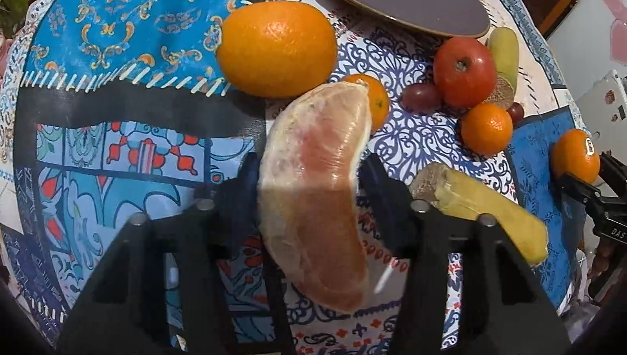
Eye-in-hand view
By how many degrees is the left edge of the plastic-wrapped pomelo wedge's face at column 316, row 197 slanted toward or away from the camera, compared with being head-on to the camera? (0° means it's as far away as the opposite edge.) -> 6 deg away from the camera
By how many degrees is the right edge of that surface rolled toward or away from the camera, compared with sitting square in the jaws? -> 7 deg toward the camera
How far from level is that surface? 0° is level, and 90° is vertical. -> 16 deg
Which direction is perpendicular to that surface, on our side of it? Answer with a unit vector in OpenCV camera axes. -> x=-0.11, y=-0.08, z=-0.99
